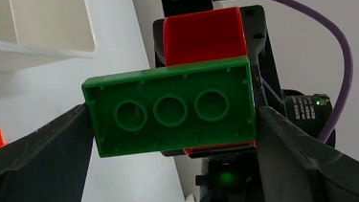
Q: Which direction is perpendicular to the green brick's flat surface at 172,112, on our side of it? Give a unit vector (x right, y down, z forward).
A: x=-0.06, y=0.27, z=-0.96
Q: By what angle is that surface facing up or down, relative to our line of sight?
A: Down by 17 degrees.
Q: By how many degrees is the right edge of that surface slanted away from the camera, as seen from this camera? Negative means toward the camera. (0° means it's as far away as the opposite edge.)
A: -5
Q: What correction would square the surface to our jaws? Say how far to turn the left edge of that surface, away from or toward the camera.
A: Turn it toward the camera by 1 degree.
